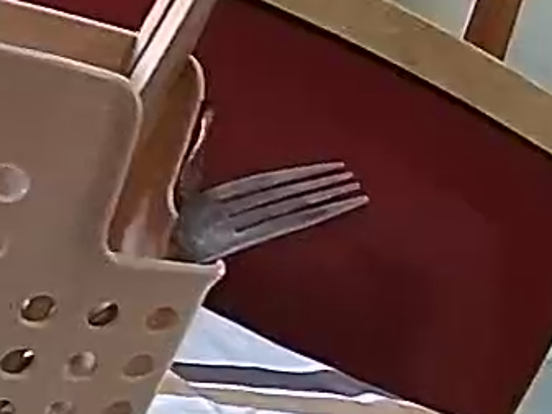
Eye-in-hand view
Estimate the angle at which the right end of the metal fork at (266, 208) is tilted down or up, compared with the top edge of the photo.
Up by 18°.

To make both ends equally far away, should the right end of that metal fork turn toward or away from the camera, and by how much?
Turn it away from the camera by 1°.

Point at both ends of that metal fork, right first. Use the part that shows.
(361, 178) and (171, 239)

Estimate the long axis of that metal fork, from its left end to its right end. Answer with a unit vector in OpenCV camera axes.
[0.95, -0.31, -0.01]

